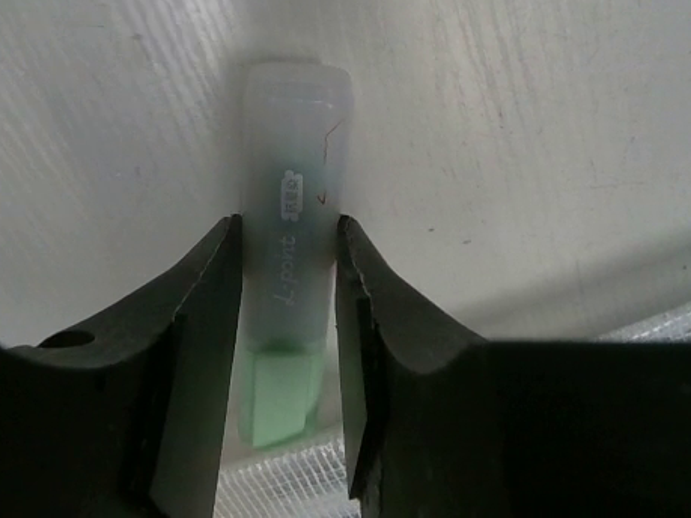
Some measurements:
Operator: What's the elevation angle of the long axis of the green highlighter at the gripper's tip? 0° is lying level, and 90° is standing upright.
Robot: 4°
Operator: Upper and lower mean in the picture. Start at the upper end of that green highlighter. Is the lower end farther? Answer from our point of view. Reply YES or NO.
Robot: YES
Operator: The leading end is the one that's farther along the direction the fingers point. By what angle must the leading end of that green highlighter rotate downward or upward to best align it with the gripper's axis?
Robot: turn it 61° down
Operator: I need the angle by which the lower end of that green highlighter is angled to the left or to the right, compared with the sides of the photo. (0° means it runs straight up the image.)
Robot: 3° left
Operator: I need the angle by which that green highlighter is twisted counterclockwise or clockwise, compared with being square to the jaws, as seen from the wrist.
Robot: 3° CW
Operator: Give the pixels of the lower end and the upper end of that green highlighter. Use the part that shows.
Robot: <279, 449> and <297, 60>
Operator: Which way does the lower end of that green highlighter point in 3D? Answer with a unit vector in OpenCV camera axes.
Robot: (-0.08, 0.85, 0.51)
